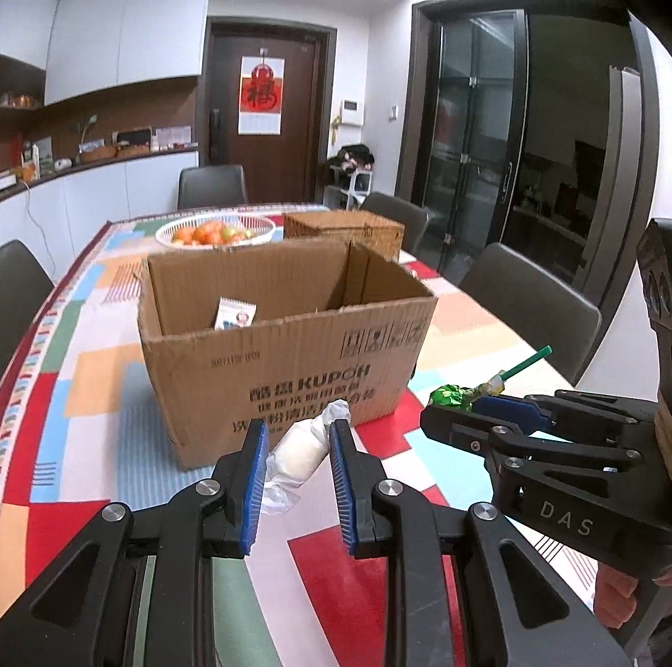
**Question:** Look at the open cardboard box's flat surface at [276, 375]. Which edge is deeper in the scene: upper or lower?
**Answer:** Lower.

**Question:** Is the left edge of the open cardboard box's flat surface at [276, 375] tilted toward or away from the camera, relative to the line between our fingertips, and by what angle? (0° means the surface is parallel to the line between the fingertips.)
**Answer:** 21 deg toward.

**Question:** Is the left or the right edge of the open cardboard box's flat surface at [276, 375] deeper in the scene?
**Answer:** Right.

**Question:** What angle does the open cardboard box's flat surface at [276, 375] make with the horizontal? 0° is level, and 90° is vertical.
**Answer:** 88 deg.

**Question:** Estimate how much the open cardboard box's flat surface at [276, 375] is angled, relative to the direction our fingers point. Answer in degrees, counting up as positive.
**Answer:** -25

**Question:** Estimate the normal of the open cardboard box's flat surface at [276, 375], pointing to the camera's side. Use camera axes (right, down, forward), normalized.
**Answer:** [0.44, 0.57, -0.69]

